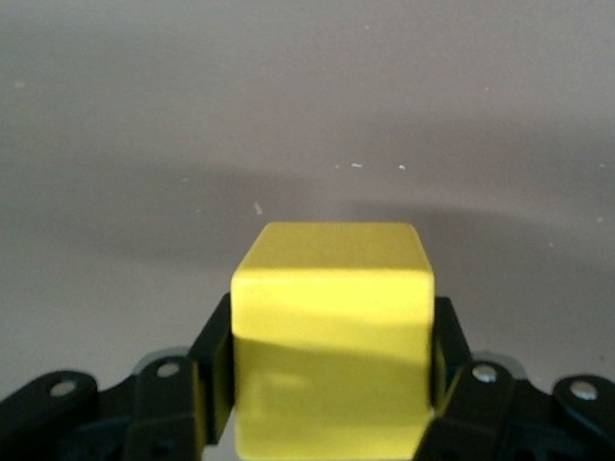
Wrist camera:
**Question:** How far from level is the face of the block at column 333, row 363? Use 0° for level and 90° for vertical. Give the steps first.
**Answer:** Normal (right, down, forward): x=-0.09, y=0.23, z=-0.97
Up: x=-0.16, y=0.38, z=-0.91
Result: 10 degrees

